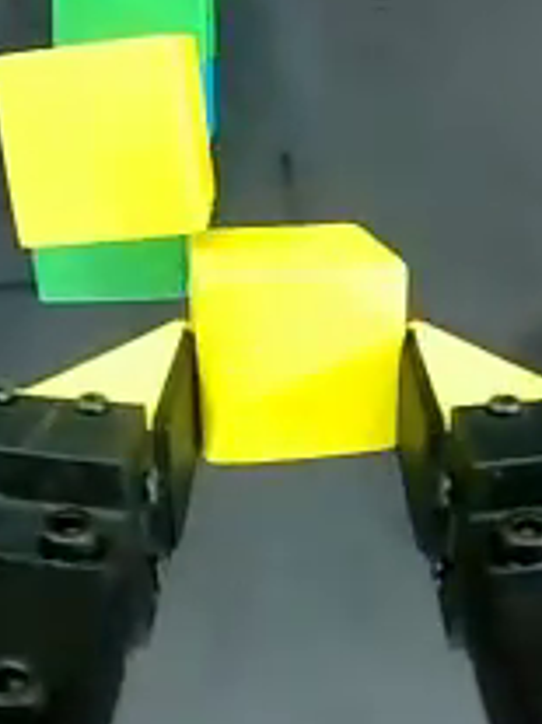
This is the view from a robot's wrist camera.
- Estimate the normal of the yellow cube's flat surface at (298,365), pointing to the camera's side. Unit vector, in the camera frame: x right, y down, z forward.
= [0.02, 0.45, -0.89]
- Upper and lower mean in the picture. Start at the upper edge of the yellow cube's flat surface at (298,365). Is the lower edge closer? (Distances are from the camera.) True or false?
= false
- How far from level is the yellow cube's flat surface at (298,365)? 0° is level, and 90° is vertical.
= 2°
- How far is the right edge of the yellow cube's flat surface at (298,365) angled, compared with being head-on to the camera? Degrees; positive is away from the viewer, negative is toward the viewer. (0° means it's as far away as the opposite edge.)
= 4
